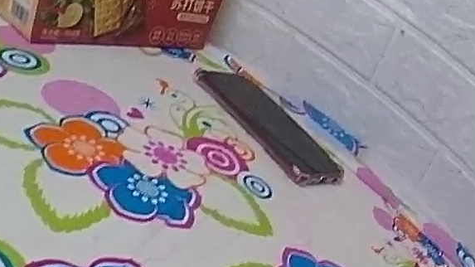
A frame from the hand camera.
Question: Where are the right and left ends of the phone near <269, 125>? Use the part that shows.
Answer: <332, 190> and <202, 63>

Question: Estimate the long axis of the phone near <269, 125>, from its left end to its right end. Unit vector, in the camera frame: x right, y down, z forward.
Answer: x=0.62, y=0.58, z=-0.53

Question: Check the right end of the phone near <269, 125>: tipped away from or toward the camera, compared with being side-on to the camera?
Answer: Toward the camera.

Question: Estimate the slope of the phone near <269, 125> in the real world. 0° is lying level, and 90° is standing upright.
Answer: 0°.

